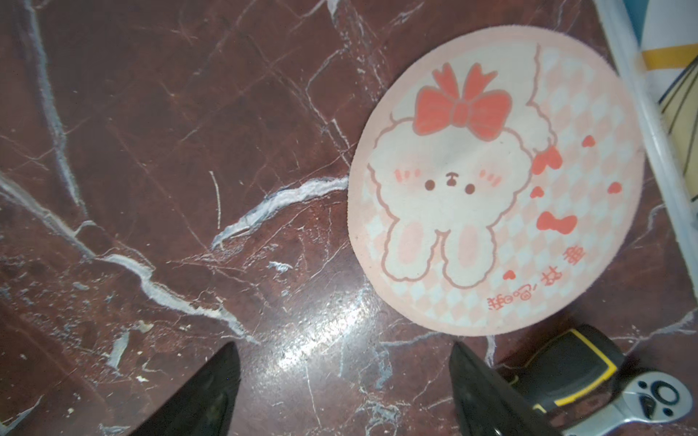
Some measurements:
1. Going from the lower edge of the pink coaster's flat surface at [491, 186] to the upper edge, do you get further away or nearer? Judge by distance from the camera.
Nearer
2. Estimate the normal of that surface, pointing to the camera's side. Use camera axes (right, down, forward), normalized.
(0.04, 0.25, -0.97)
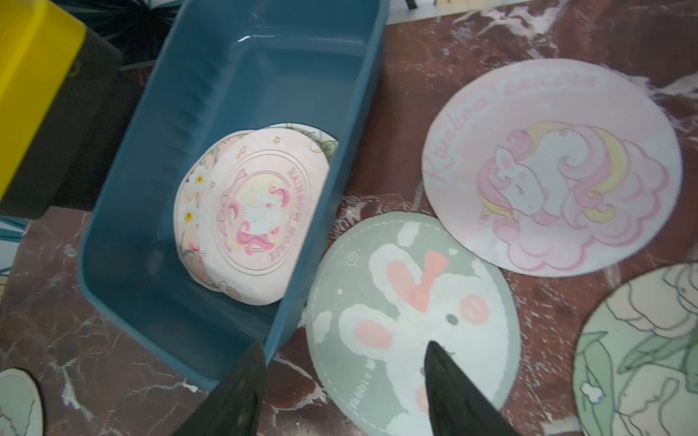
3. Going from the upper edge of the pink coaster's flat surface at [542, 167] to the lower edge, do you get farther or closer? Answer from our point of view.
Closer
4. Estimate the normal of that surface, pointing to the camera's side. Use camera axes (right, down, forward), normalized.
(-0.26, -0.20, -0.95)
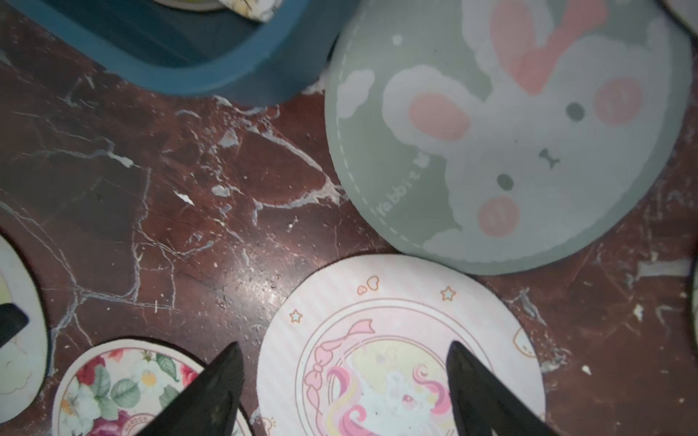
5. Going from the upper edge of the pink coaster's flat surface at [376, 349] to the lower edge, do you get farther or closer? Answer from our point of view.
Farther
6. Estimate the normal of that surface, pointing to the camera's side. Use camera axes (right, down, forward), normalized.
(-0.12, 0.12, -0.99)
